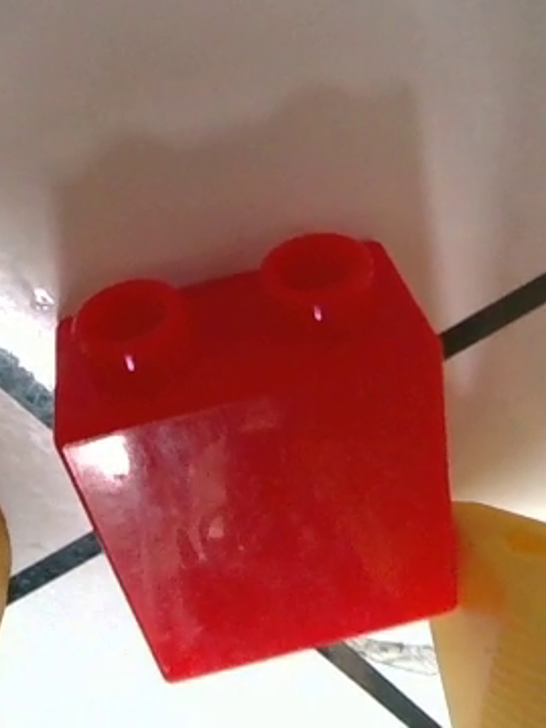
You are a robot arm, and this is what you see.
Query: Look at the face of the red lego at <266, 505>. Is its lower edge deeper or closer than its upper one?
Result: Deeper.
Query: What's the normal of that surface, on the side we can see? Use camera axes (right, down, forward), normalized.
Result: x=0.22, y=0.57, z=-0.79
